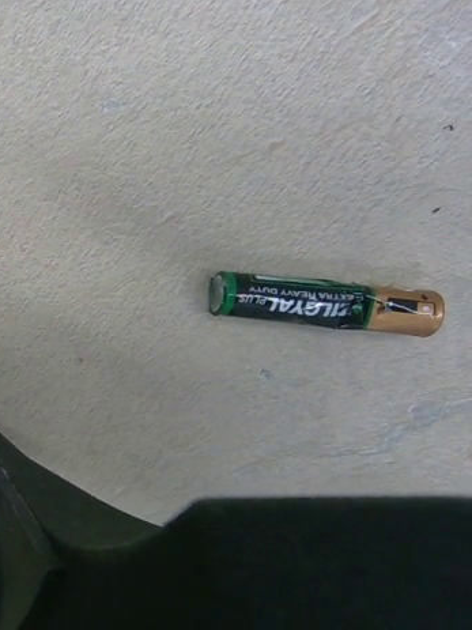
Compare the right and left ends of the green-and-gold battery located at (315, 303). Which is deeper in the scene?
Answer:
right
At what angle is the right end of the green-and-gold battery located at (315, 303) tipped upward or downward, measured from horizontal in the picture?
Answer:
down by 6 degrees
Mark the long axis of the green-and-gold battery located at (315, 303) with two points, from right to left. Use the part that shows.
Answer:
(443, 317) and (209, 291)
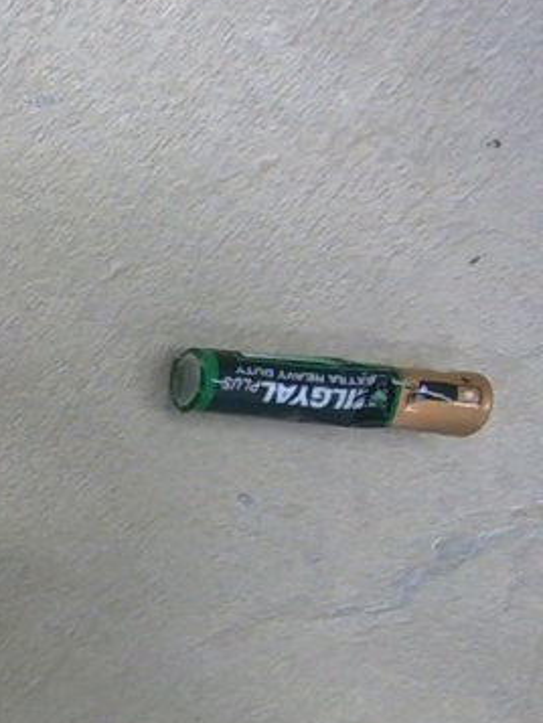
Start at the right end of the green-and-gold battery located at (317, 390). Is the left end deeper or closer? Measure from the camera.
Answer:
closer
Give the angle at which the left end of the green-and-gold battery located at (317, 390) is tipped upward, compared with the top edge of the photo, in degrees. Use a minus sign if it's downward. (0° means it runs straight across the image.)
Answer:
7
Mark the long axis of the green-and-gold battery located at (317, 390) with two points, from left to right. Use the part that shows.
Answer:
(171, 373) and (491, 410)
